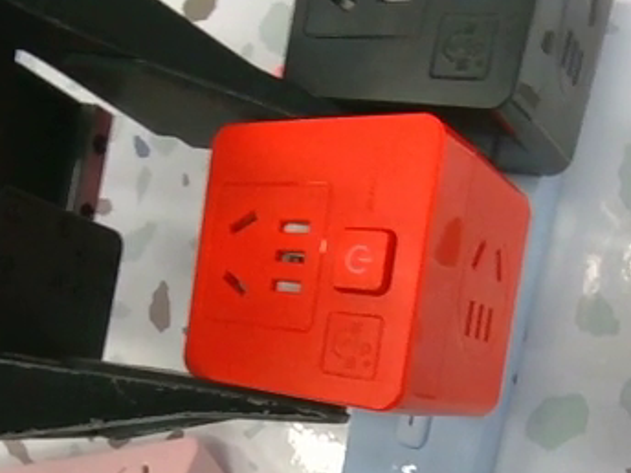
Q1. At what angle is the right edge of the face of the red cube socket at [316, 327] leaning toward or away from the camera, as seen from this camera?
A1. Toward the camera by 32 deg

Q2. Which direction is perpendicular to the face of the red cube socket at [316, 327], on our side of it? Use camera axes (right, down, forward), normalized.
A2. x=-0.52, y=-0.21, z=-0.83

